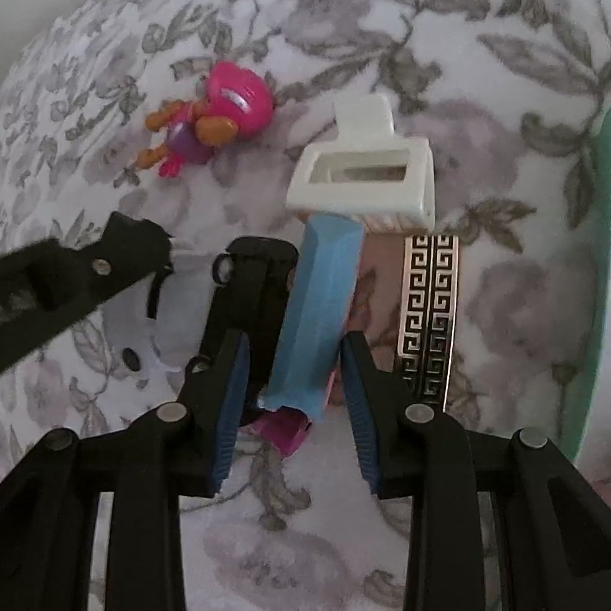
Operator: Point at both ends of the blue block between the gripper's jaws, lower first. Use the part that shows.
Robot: <293, 416> and <336, 215>
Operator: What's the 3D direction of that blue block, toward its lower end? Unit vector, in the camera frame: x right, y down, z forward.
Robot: (-0.21, 0.98, -0.03)
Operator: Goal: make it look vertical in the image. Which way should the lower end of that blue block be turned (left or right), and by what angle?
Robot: turn it right by 12 deg
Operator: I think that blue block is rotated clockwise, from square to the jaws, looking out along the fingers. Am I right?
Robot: yep
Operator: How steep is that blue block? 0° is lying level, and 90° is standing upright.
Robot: 0 deg
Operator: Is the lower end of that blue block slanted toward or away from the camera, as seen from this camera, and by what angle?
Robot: toward by 1 deg
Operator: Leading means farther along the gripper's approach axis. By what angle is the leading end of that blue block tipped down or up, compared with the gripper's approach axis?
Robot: up by 64 deg
